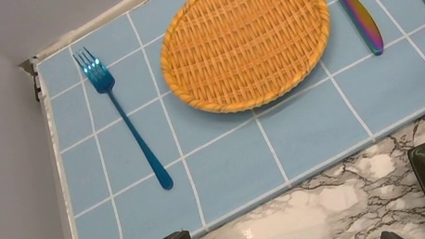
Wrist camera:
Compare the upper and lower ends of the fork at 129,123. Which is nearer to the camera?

lower

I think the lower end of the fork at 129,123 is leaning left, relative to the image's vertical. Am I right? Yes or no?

no

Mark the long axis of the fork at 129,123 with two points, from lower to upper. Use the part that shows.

170,188 and 81,48

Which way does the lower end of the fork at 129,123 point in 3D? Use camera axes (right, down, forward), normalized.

(0.48, 0.63, -0.61)

